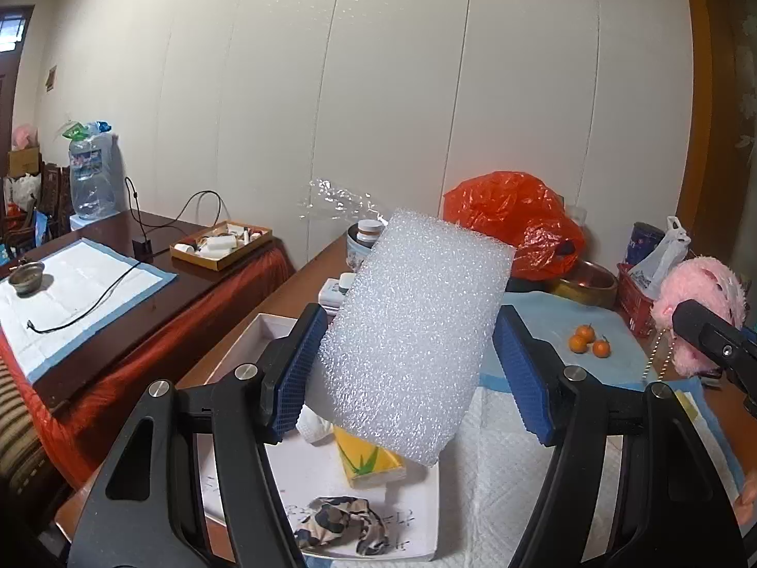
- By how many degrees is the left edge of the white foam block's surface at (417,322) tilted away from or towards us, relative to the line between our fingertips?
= 1° away from us.
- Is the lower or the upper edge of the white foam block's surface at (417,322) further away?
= The upper edge.
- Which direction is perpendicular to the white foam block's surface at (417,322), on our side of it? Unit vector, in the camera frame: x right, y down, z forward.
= x=-0.09, y=-0.41, z=-0.91
